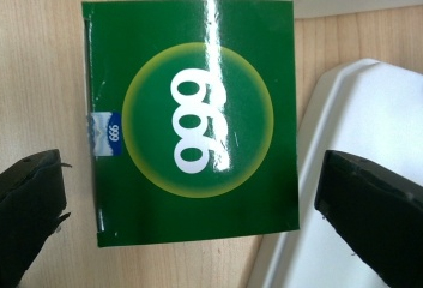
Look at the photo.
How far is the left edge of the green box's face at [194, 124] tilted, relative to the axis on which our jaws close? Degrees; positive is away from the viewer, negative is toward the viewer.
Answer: -3
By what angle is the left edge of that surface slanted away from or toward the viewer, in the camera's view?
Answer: 10 degrees toward
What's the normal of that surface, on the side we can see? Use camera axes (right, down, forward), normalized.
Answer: x=0.23, y=0.04, z=-0.97
